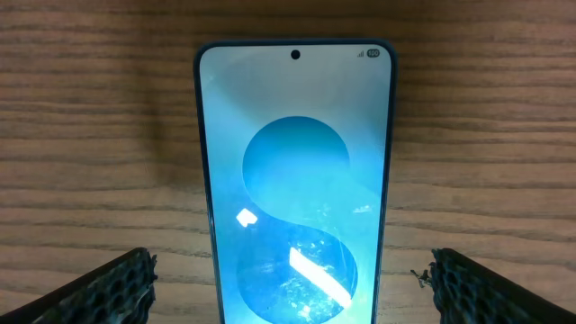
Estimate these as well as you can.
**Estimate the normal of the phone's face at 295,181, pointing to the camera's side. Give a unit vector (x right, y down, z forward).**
[0.01, 0.28, -0.96]

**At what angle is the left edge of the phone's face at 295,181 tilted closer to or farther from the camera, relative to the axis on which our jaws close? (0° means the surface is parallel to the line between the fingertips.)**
1 degree closer

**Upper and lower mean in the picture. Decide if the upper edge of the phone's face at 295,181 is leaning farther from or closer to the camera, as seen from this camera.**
closer

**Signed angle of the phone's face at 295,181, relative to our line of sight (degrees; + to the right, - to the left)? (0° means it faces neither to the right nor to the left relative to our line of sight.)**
2

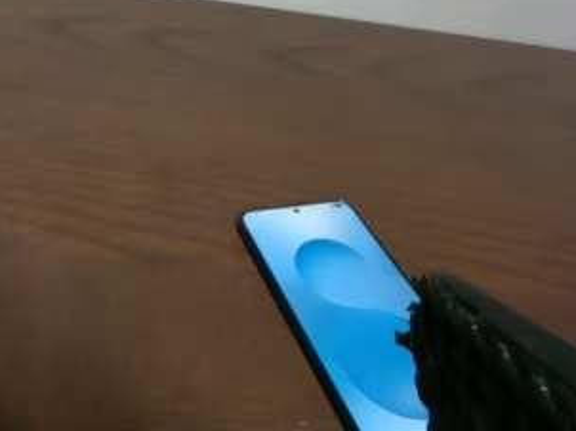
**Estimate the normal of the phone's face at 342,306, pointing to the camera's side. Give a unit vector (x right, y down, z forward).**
[0.28, -0.72, -0.64]

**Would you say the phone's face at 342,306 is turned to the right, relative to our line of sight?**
yep

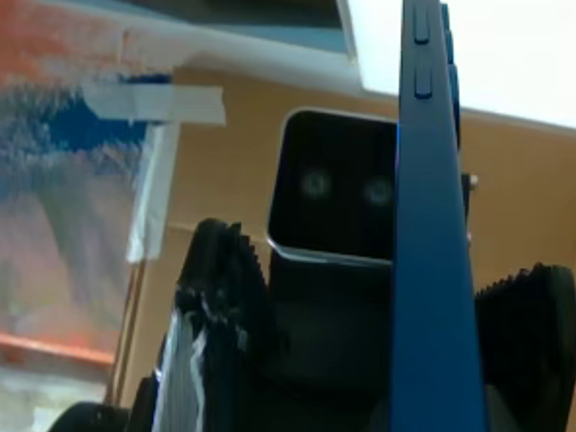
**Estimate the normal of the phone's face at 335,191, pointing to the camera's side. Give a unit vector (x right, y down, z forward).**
[-0.14, -0.20, -0.97]

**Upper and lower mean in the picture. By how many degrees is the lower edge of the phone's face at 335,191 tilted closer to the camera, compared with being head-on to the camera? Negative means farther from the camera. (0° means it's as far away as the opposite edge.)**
13

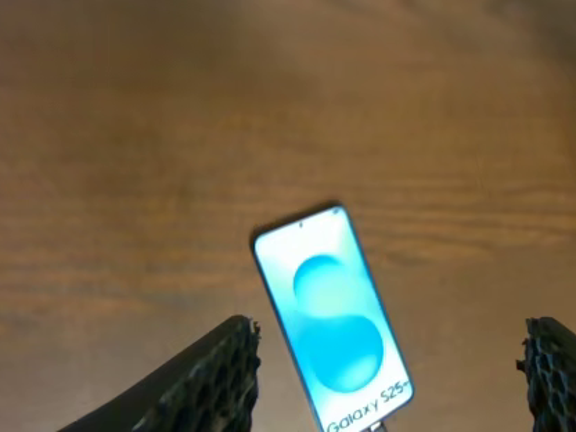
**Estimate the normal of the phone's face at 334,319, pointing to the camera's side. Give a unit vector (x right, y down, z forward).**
[0.24, -0.11, -0.96]

